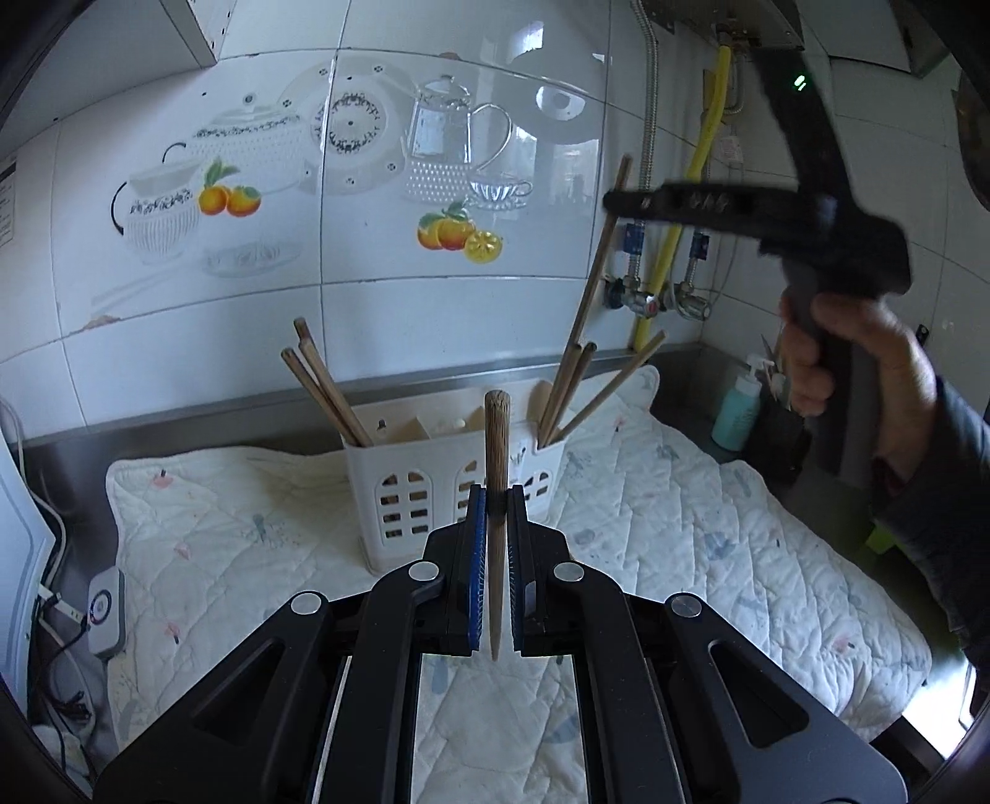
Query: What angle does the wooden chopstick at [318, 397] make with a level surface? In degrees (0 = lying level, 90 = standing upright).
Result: 63°.
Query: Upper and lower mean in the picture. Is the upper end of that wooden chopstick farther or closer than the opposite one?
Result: Closer.
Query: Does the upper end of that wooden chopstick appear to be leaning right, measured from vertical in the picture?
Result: No.
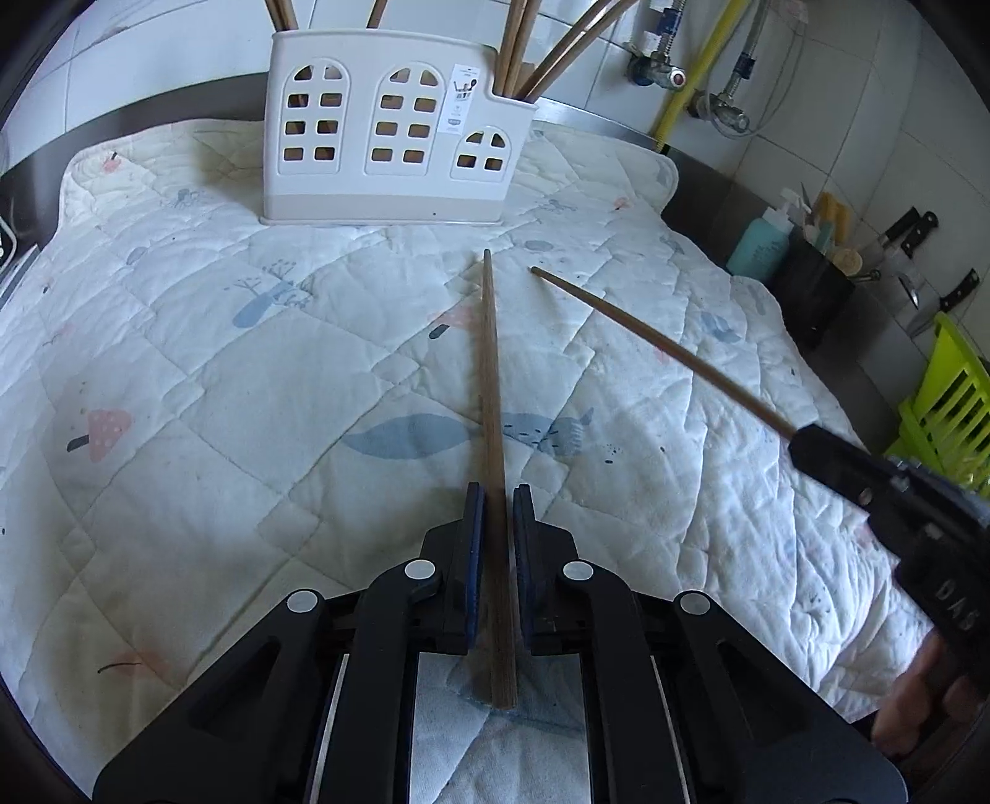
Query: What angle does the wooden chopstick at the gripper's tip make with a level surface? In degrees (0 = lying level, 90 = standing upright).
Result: 1°.
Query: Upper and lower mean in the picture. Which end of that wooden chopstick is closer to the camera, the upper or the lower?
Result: The lower end.
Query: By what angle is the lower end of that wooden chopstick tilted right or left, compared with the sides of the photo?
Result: 2° right.
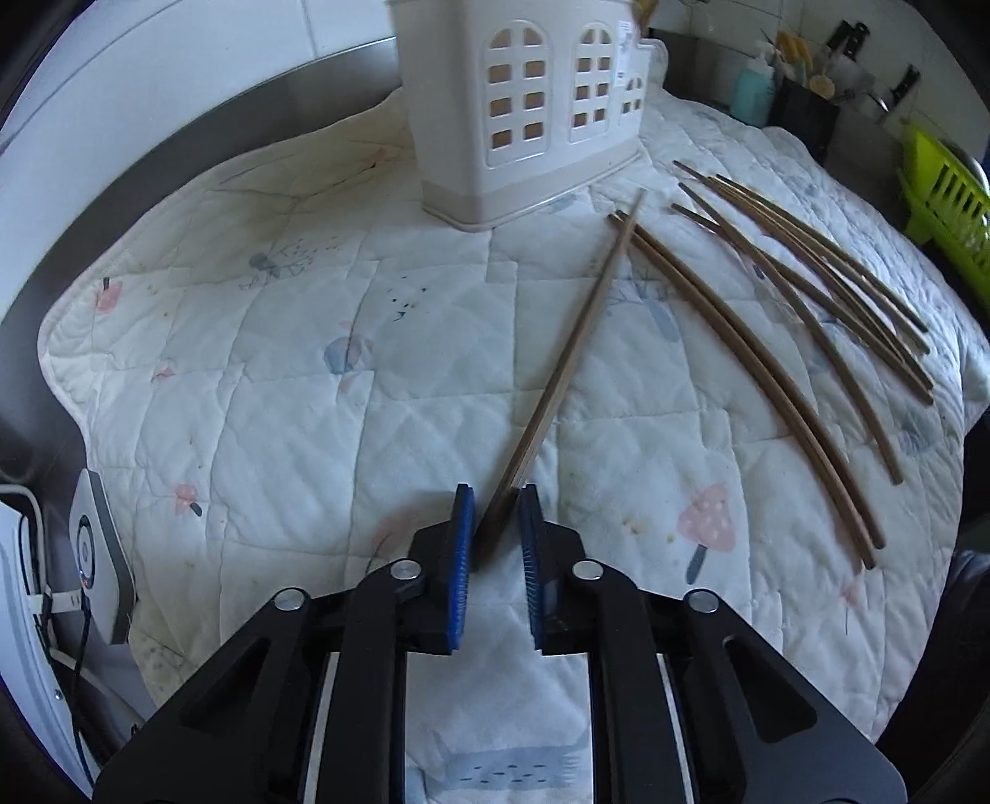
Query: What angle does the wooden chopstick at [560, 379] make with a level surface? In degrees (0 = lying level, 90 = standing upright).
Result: 0°.
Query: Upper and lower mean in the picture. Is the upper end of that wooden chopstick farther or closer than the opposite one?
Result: Farther.
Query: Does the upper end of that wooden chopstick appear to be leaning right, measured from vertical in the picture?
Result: Yes.
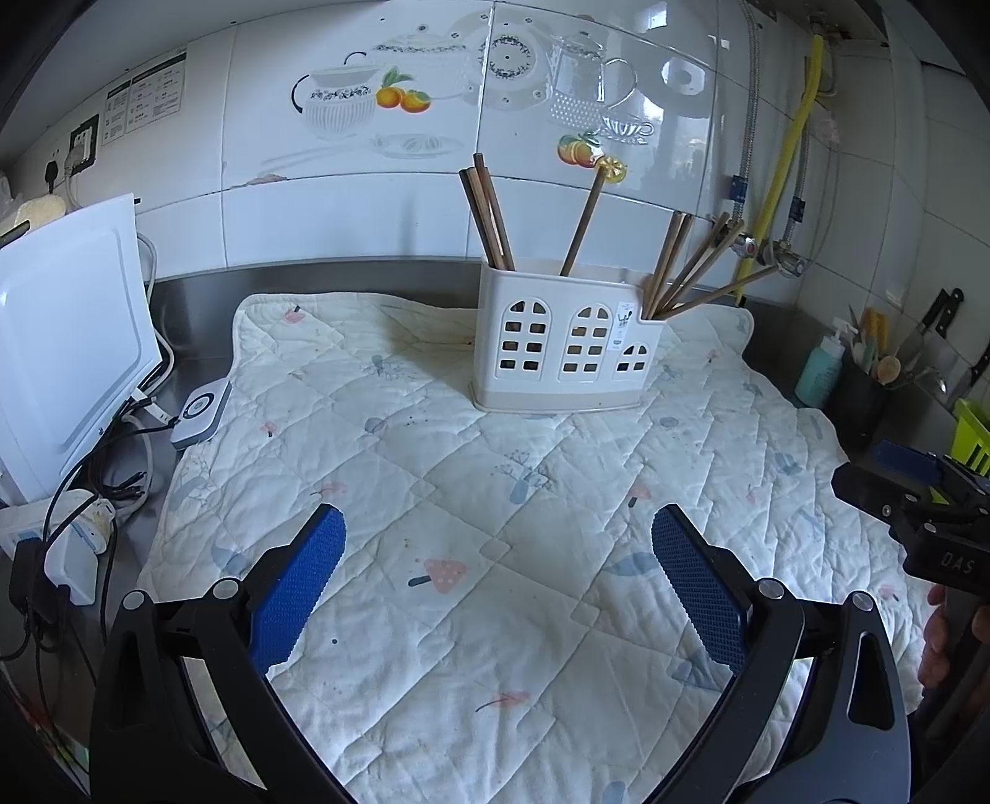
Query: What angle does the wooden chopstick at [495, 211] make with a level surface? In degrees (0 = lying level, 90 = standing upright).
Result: 64°.
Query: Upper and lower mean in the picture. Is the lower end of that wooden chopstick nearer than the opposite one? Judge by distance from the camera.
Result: No.
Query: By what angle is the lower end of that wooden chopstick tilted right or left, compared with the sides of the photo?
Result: 16° right.
